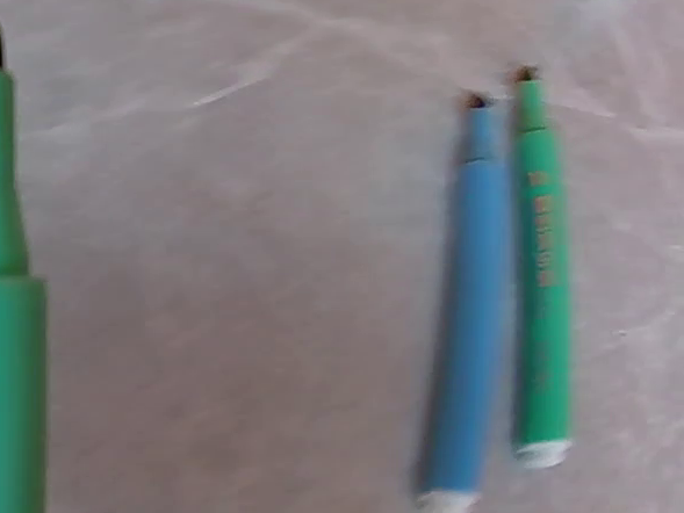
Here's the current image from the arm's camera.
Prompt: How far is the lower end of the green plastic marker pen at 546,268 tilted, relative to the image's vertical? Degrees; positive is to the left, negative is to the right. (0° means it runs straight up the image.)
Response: -2

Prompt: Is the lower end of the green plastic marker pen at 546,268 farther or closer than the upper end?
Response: Closer

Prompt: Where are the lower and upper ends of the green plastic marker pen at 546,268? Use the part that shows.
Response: 539,467 and 525,69

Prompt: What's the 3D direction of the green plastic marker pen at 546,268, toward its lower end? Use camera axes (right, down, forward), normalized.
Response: [-0.04, 0.94, -0.34]

